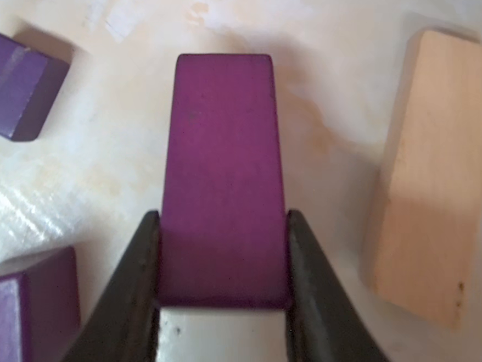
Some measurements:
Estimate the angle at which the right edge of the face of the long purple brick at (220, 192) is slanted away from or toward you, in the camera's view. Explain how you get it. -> Normal (right, down, forward): [-0.05, -0.23, -0.97]
Result: 6 degrees toward me.
